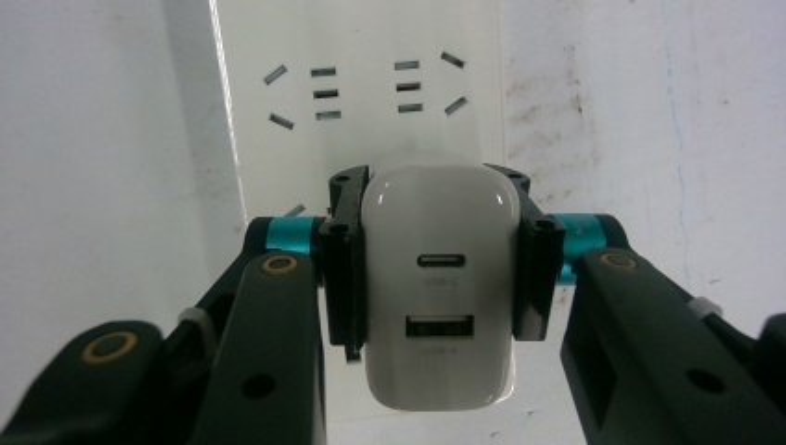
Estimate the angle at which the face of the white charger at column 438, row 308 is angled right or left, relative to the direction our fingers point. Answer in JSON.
{"direction": "left", "degrees": 1}

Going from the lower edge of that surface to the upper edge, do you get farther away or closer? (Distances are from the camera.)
closer

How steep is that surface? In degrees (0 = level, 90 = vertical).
7°

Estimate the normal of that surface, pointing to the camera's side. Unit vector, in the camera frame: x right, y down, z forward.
x=-0.01, y=0.26, z=-0.96

